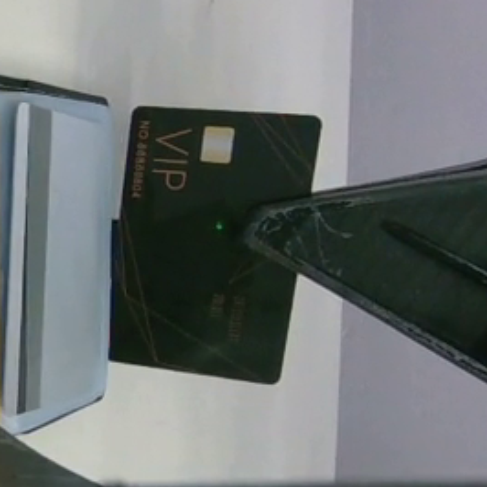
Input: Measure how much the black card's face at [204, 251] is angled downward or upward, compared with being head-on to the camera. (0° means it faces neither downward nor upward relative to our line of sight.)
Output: down by 9 degrees
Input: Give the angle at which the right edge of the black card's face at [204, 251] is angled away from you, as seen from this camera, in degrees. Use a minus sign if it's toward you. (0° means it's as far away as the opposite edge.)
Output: 2
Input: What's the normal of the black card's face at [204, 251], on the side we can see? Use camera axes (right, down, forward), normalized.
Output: [0.07, 0.14, -0.99]
